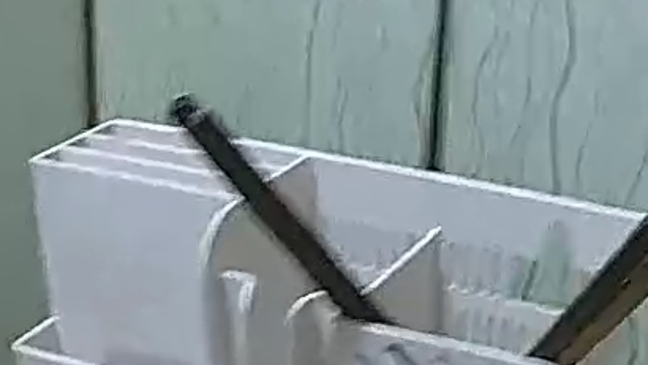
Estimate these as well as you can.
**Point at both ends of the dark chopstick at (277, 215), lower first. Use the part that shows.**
(378, 333) and (179, 97)

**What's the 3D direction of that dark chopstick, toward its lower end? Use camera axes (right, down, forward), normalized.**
x=0.57, y=0.72, z=0.40

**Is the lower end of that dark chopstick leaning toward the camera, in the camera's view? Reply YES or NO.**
NO

